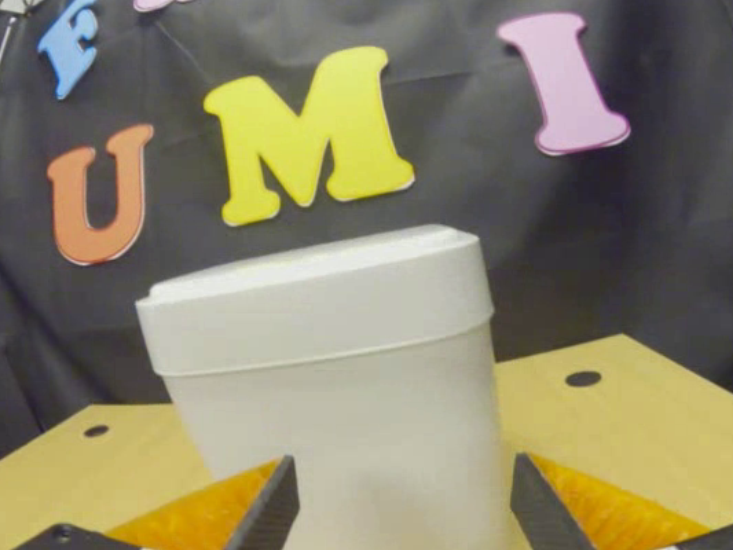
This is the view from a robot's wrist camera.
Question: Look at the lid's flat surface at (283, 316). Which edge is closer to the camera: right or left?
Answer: right

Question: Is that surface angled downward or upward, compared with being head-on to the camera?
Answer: down

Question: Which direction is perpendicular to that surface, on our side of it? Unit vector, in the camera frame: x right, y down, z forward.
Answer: x=-0.07, y=0.15, z=-0.99

